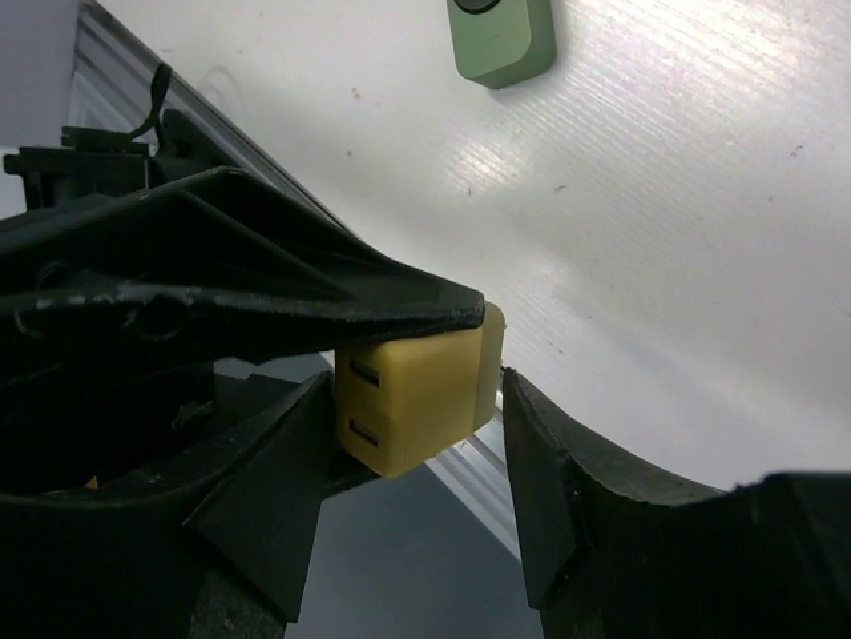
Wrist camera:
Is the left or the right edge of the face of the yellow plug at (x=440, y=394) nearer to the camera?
The left edge

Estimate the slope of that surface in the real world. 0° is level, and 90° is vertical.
78 degrees

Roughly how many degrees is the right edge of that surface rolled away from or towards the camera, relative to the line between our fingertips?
42 degrees away from the camera

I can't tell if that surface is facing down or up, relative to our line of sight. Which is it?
Down

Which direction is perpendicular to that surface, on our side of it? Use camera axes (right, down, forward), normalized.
[0.65, 0.32, -0.69]

